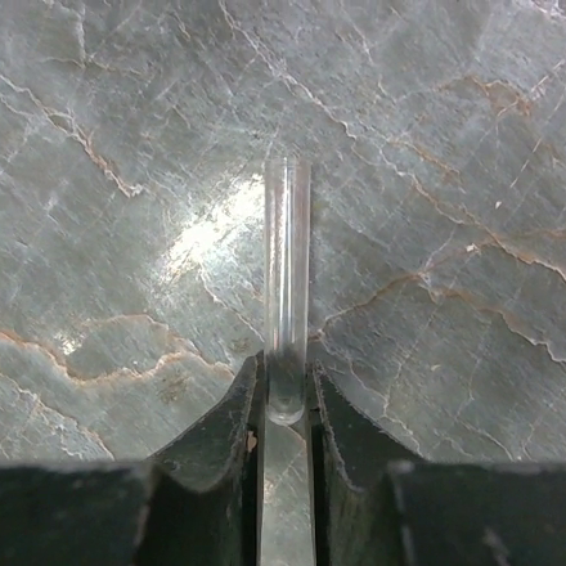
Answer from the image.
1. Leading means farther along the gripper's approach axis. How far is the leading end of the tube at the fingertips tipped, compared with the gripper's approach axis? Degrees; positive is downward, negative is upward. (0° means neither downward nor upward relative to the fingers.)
-45
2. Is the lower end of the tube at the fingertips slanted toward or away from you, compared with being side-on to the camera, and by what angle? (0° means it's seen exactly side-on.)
Away by 4 degrees.
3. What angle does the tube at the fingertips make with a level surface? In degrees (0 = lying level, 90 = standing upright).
1 degree.
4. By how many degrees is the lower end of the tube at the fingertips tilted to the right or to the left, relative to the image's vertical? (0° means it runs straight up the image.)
Left by 1 degree.
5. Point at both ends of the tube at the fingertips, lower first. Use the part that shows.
(283,425) and (289,158)
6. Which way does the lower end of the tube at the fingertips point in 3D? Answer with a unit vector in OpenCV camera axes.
(-0.02, 1.00, 0.05)
